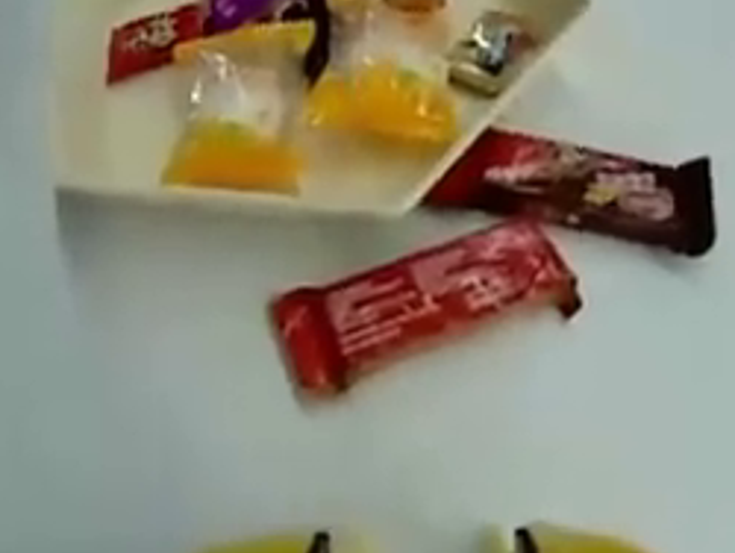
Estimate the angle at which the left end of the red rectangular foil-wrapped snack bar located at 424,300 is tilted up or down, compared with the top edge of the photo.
22° down.
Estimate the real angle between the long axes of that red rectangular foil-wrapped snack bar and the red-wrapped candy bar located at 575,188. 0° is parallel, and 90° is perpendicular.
35°.
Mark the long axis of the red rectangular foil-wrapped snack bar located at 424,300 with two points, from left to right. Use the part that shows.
284,357 and 562,243
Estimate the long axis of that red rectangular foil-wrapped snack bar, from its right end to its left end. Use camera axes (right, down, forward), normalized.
x=-0.93, y=0.37, z=-0.07
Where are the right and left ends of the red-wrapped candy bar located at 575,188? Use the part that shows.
720,215 and 430,164
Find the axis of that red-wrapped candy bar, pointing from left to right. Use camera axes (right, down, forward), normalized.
x=0.97, y=0.17, z=-0.19
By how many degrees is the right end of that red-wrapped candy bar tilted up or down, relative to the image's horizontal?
10° down.
